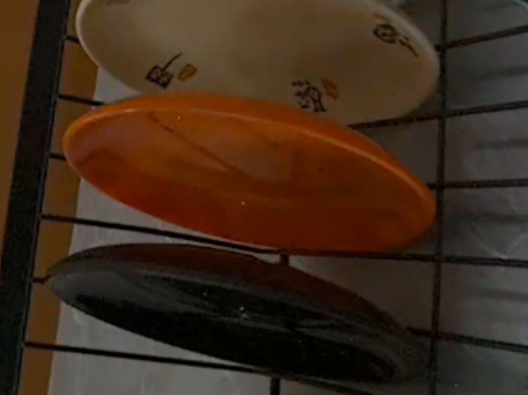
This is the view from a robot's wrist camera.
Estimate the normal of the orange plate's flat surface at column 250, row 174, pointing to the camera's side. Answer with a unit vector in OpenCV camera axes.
(-0.16, 0.89, -0.42)
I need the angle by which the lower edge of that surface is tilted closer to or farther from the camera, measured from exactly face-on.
64° farther
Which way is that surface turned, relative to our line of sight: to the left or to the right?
left
